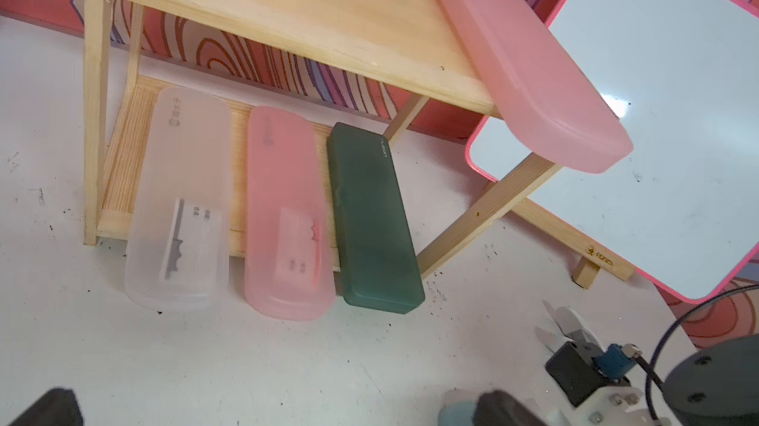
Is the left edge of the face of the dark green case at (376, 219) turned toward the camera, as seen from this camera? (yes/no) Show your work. Normal (right, down, forward): [0.47, -0.56, -0.68]
Result: yes
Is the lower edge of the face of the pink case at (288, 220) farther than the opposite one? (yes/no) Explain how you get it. Normal (right, down, forward): [0.47, -0.55, -0.69]
Result: no
